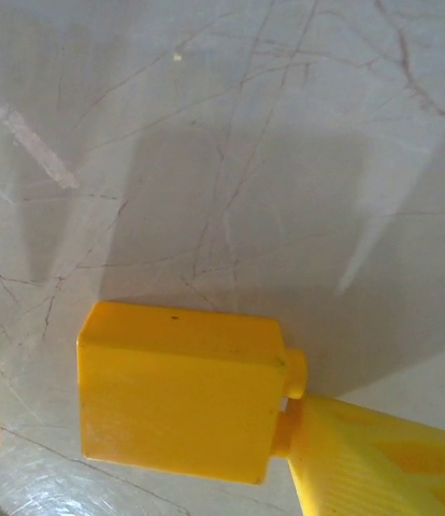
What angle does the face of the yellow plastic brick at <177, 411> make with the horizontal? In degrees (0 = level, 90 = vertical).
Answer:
0°
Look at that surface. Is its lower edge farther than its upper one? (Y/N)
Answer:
Y
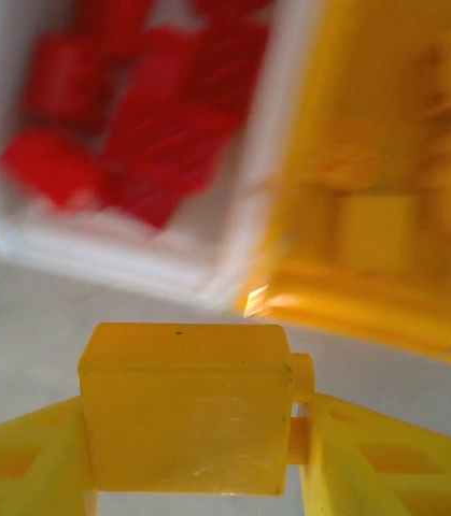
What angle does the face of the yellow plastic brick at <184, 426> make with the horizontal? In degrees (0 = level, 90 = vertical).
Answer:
15°
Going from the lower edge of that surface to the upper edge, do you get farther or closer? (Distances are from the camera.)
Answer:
Closer
